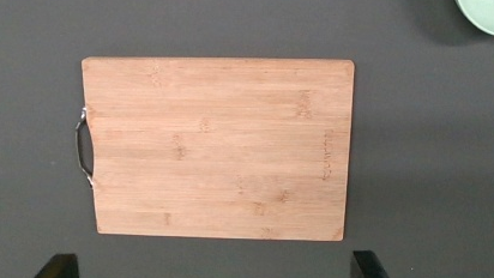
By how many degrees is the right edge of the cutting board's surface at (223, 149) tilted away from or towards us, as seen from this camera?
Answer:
towards by 6°
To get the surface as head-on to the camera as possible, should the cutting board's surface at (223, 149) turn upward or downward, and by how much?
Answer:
turn it up by 20°
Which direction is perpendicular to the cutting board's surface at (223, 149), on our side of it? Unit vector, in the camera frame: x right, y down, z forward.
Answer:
[-0.06, 0.32, -0.95]
